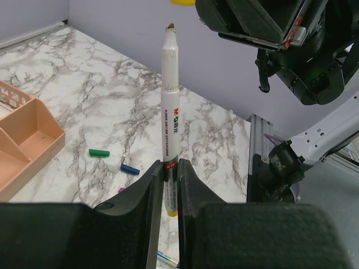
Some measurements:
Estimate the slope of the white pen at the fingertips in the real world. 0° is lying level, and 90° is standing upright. 62 deg
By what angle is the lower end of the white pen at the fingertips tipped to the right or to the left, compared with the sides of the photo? 1 deg to the right
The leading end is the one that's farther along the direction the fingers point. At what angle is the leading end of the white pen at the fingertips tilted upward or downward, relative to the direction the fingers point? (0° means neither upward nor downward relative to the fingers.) 68 deg upward
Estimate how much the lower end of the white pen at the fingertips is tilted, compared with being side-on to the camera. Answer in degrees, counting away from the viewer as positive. 30
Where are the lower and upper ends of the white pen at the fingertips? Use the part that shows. (171,216) and (169,23)
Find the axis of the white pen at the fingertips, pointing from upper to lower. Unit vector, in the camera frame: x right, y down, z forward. (-0.01, 0.89, 0.46)
